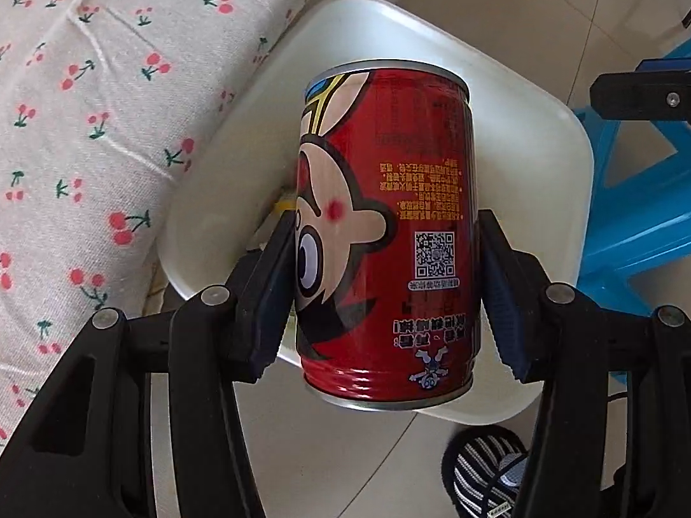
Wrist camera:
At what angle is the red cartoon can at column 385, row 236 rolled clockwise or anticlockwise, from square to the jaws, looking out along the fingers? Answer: 1° clockwise
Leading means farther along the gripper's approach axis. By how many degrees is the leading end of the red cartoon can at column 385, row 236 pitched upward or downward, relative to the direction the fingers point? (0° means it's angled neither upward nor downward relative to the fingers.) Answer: 57° upward
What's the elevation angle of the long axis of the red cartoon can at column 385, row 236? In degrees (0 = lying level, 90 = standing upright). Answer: 11°
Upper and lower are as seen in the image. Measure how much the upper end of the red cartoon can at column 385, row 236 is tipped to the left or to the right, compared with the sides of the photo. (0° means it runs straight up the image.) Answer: 1° to the right
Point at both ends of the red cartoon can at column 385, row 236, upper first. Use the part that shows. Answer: column 387, row 60 and column 383, row 409
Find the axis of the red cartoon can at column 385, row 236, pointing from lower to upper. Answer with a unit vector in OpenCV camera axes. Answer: [0.03, -1.00, -0.05]
